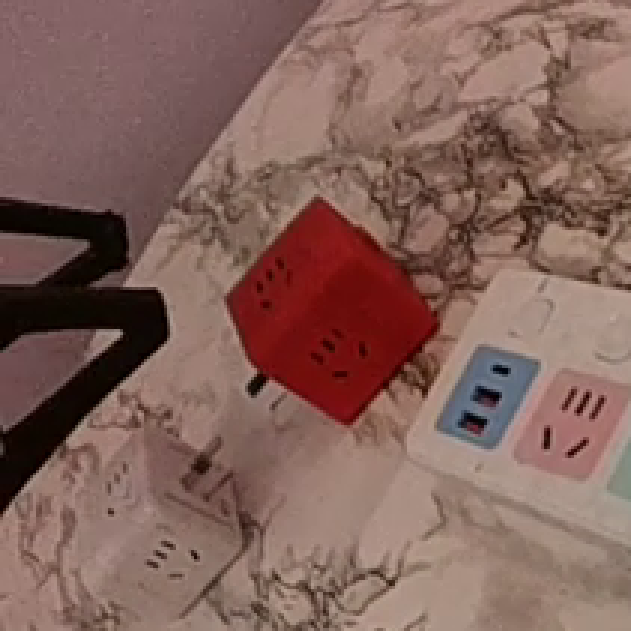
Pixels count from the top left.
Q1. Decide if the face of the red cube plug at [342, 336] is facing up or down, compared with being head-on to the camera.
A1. down

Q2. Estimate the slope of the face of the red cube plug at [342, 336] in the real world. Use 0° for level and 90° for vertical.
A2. 87 degrees

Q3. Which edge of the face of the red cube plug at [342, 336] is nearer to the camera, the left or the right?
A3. left

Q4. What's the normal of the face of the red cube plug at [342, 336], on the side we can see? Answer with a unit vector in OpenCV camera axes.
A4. x=0.24, y=0.45, z=-0.86

